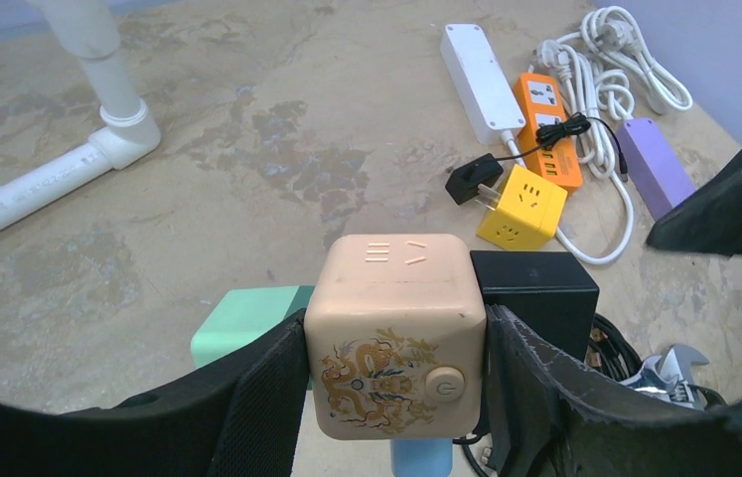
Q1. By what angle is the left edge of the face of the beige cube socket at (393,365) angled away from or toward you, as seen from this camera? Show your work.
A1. Normal (right, down, forward): [-0.08, 0.36, -0.93]
Result: away from me by 1 degree

